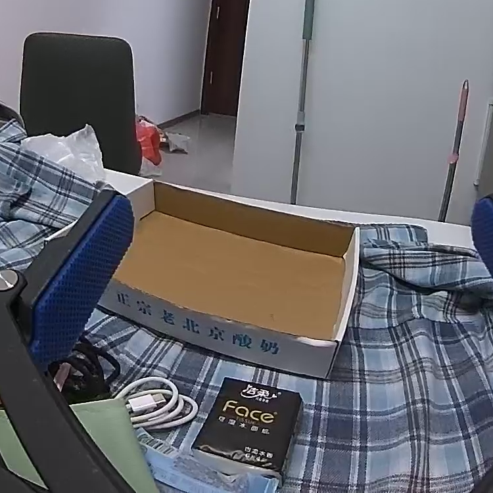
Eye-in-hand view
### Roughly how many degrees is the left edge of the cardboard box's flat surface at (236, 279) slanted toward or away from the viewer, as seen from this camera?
7° toward.

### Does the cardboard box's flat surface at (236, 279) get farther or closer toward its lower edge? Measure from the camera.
Closer.

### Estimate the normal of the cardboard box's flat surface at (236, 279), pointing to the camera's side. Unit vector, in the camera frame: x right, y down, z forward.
[0.09, -0.84, -0.53]

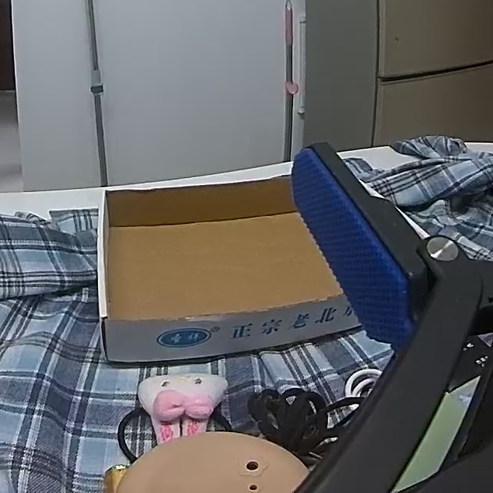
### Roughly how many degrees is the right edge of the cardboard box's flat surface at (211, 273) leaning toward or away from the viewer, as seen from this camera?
7° away.

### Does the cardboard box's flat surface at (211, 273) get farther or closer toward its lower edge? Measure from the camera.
Closer.

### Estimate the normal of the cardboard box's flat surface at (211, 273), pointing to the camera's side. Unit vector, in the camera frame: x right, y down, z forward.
[0.09, -0.84, -0.53]

